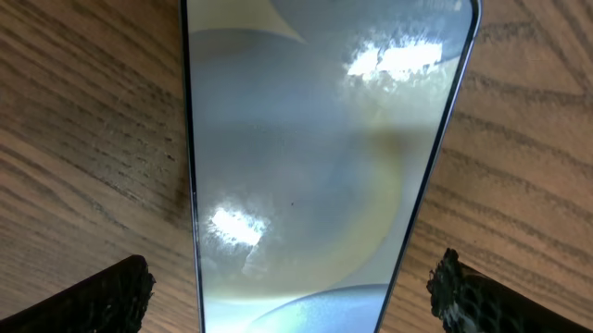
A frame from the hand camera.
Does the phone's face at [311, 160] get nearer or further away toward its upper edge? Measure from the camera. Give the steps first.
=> Normal (right, down, forward): (0.03, 0.40, -0.92)
Result: Nearer
